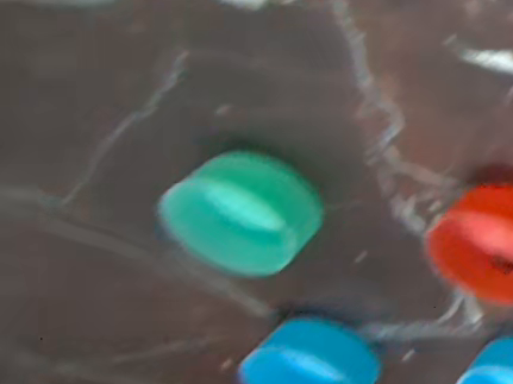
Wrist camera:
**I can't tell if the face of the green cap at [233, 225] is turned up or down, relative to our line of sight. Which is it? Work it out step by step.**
Normal (right, down, forward): x=-0.63, y=0.62, z=-0.47
Result: down

